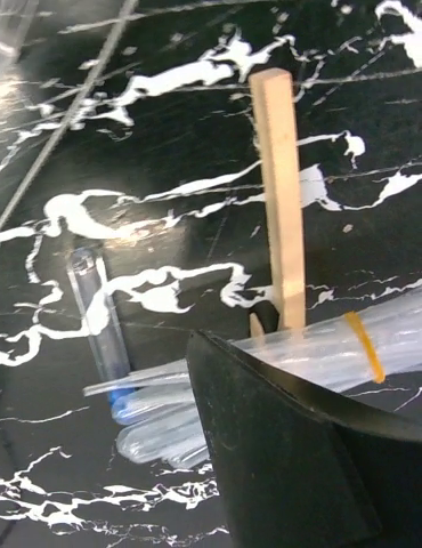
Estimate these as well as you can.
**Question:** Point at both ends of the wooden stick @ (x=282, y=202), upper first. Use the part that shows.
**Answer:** (x=270, y=69) and (x=292, y=328)

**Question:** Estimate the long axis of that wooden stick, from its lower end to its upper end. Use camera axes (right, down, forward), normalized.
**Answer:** [-0.15, -0.83, -0.54]

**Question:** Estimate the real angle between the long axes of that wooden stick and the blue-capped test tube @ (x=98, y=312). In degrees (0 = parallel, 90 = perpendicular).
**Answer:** 2 degrees

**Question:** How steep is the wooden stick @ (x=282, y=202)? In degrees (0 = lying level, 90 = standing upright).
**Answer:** 1 degree

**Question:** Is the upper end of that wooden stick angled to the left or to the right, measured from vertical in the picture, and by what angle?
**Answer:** 5 degrees left

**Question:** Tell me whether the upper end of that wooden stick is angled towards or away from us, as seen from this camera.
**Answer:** towards

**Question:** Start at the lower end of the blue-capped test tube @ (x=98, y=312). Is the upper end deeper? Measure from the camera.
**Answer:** no

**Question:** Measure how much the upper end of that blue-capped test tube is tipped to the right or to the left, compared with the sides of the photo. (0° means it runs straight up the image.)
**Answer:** 17 degrees left

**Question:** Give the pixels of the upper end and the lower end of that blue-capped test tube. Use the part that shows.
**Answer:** (x=77, y=247) and (x=118, y=378)

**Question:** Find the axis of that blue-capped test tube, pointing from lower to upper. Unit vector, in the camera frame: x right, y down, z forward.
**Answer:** [-0.11, -0.82, -0.56]

